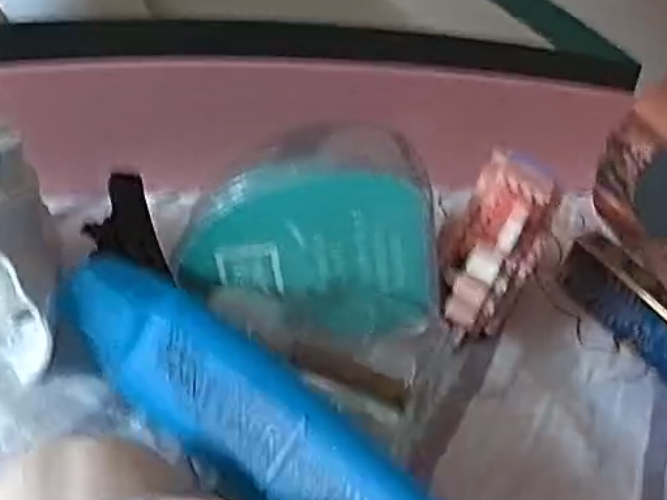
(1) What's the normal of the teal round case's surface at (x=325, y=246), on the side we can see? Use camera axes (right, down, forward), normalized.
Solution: (-0.01, 0.37, -0.93)
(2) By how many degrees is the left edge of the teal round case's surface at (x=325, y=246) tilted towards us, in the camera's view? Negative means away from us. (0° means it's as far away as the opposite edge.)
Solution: -1
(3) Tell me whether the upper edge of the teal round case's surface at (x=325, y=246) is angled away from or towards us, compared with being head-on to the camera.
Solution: Towards us
